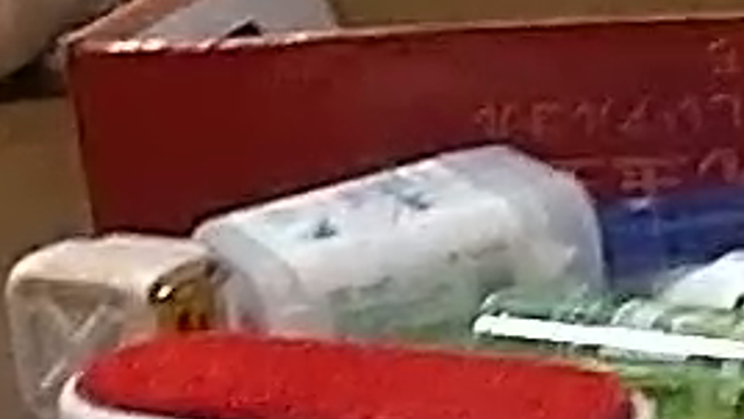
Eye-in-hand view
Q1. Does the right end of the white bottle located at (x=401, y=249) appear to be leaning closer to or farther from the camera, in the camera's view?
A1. Farther from the camera.

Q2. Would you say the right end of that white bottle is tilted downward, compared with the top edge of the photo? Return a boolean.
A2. False

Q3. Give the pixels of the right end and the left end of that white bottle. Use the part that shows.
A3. (x=593, y=205) and (x=209, y=293)

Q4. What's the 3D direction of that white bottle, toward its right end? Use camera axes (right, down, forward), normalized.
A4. (0.93, -0.21, 0.30)

